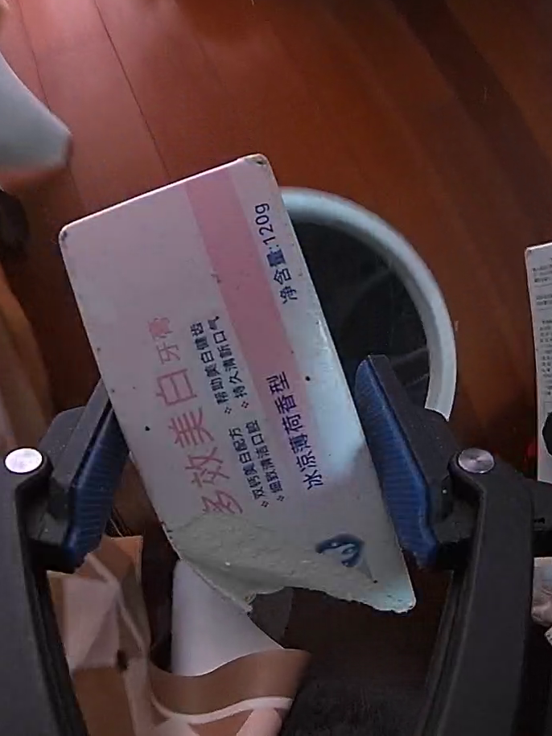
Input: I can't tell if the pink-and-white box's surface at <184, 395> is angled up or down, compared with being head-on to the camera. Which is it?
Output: down
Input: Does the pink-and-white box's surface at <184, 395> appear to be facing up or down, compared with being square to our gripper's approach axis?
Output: up
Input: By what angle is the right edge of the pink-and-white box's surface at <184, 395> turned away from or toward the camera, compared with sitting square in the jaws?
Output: 1 degree away from the camera
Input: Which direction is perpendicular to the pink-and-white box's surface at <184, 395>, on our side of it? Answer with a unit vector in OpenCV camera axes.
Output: [0.10, 0.19, -0.98]
